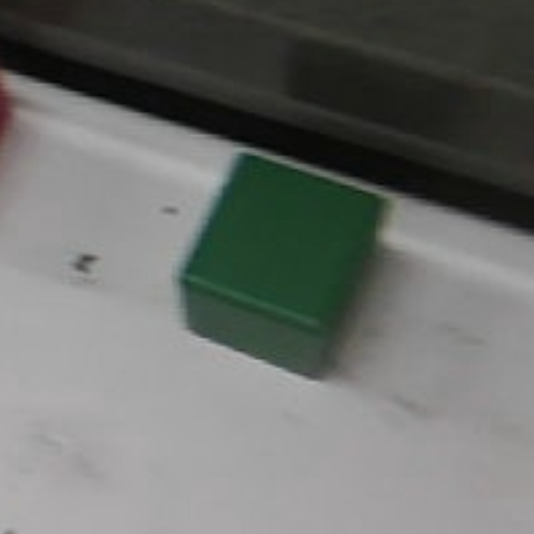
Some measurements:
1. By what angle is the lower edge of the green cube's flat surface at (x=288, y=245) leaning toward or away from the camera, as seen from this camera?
toward by 21 degrees
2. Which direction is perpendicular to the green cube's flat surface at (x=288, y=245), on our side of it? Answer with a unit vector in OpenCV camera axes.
x=-0.03, y=-0.34, z=-0.94
